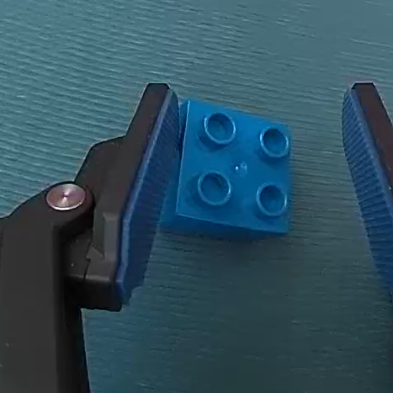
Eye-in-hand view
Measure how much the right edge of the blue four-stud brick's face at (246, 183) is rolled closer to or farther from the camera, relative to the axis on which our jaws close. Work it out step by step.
Normal (right, down, forward): x=0.27, y=-0.05, z=-0.96
Line between the fingertips: x=1.00, y=0.02, z=-0.09
Result: Farther from the camera by 21°.
